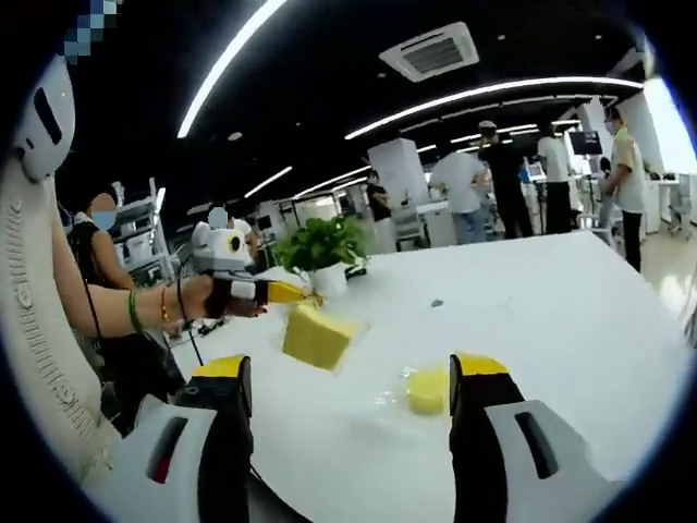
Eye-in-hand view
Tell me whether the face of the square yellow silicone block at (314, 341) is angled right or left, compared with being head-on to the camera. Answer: left
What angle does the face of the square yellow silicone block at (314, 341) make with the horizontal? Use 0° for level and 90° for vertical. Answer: 81°
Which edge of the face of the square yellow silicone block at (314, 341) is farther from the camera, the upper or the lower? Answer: the lower edge
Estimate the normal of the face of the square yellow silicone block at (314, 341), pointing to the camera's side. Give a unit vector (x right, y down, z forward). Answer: [-0.11, 0.11, -0.99]
